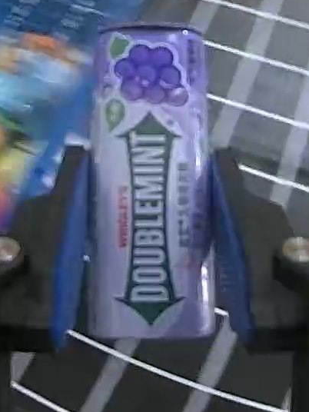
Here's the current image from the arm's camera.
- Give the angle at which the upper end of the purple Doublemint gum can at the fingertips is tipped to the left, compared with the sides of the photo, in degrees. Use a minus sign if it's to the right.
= 0
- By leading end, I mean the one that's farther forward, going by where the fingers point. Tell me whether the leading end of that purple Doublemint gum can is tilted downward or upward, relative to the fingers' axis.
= upward
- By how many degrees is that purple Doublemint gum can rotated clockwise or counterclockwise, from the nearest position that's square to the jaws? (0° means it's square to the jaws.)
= 0°
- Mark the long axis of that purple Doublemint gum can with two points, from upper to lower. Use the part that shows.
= (151, 24) and (151, 339)
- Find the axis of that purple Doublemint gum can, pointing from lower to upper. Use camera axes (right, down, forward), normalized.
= (0.00, -1.00, -0.02)
